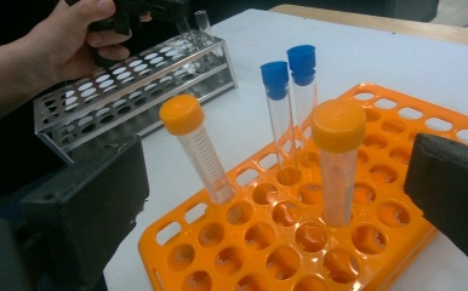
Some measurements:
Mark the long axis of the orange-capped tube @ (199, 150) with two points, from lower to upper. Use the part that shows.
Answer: (225, 202) and (173, 97)
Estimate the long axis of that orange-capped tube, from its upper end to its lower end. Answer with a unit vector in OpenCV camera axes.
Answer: x=0.24, y=0.67, z=0.70
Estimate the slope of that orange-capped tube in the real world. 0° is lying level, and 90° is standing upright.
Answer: 86 degrees
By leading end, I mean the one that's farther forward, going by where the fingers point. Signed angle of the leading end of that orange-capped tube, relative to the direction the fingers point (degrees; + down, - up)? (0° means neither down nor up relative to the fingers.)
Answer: 60
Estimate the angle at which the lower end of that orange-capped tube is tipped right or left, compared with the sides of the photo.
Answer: right by 27 degrees
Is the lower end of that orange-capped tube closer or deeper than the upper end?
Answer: deeper
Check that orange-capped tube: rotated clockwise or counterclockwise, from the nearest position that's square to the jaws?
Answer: counterclockwise
